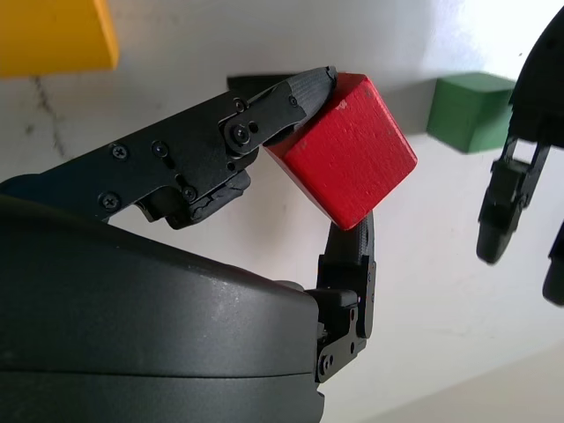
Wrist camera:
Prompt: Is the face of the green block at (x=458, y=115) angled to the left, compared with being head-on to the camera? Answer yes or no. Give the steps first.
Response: Normal (right, down, forward): (-0.94, 0.20, -0.29)
Result: Yes.

